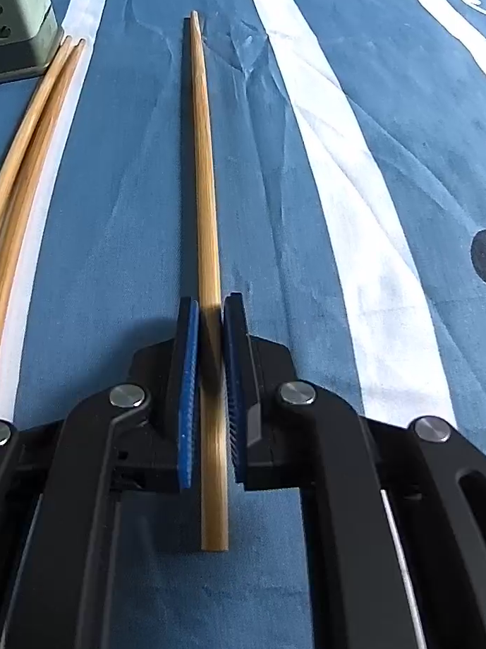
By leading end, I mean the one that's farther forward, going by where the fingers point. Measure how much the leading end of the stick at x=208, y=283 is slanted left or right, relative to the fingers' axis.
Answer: 3° left
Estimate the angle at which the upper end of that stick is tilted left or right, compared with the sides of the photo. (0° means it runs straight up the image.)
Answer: 2° left
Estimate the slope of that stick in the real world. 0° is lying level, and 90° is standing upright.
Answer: 0°
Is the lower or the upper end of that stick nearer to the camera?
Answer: Lower
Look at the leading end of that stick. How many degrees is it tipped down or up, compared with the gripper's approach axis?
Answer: 36° up
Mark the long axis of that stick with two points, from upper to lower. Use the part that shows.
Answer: x=197, y=10 and x=221, y=551
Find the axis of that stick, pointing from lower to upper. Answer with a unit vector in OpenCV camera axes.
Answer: x=-0.08, y=-0.92, z=0.39
